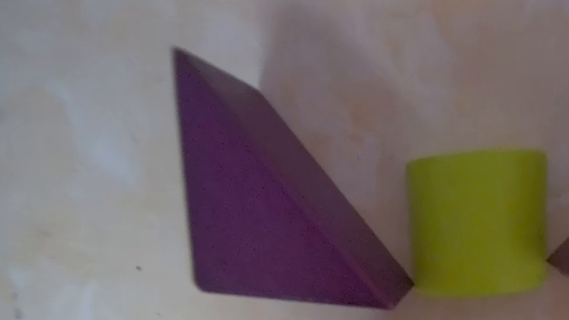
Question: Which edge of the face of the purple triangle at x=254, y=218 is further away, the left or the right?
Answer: left

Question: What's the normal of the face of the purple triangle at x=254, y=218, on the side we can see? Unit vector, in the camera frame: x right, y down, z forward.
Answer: [-0.41, -0.10, -0.91]

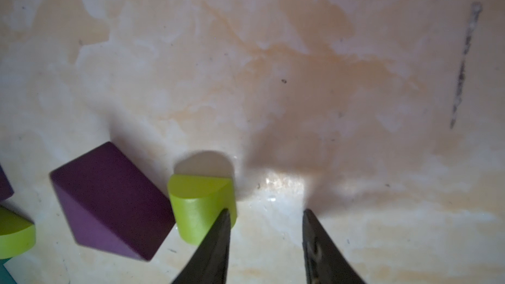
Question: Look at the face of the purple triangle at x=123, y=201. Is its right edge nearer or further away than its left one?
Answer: further away

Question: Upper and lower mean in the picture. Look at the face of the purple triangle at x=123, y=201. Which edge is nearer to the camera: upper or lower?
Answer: lower

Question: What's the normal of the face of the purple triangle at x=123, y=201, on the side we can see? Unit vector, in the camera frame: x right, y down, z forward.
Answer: [0.69, -0.50, -0.53]

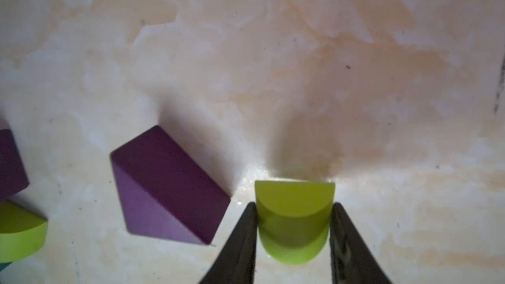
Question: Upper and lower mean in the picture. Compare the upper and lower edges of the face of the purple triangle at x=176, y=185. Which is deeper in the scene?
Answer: upper

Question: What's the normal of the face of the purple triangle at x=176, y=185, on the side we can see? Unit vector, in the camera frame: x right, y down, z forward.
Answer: [0.68, -0.49, -0.54]

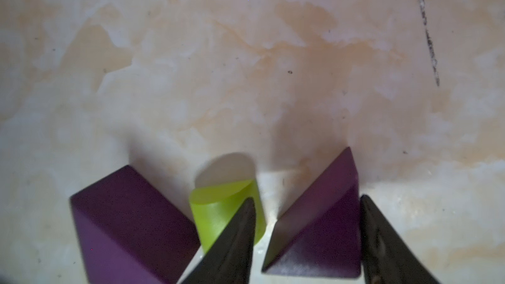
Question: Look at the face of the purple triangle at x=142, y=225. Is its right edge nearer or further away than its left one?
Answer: further away

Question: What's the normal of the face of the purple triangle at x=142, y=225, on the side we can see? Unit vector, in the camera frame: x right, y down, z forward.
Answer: [0.53, -0.66, -0.53]

